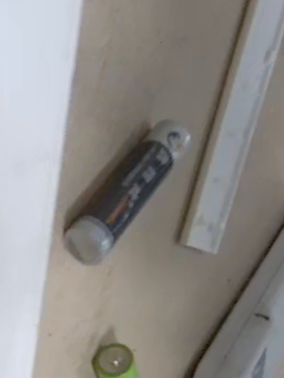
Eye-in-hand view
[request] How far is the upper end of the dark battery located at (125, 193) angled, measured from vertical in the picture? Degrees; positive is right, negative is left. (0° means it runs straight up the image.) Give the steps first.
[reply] Ends: upper (179, 124); lower (74, 256)
Result: 39
